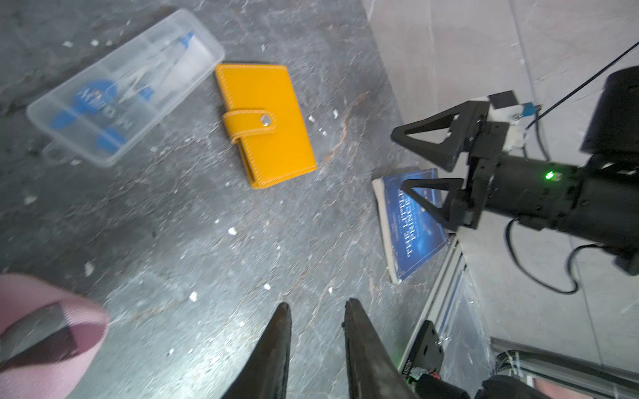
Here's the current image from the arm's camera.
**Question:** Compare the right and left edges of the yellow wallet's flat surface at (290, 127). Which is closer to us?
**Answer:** left

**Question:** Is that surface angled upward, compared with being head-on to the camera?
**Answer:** yes

